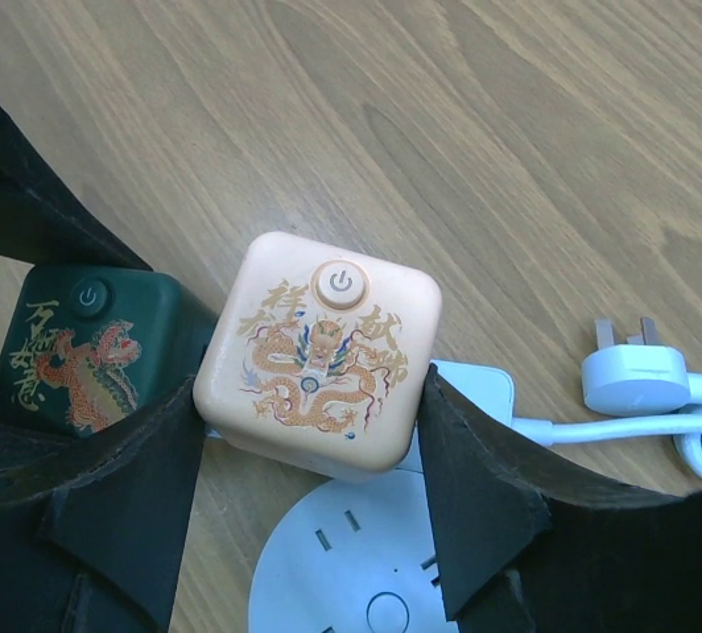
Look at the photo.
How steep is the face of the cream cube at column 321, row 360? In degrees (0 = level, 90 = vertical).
9 degrees
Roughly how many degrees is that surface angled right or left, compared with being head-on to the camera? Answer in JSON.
{"direction": "right", "degrees": 1}
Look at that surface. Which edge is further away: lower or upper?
upper
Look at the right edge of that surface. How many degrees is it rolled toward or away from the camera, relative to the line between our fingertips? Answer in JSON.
{"direction": "away", "degrees": 2}
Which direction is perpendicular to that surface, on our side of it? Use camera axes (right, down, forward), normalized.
(0.06, -0.28, -0.96)
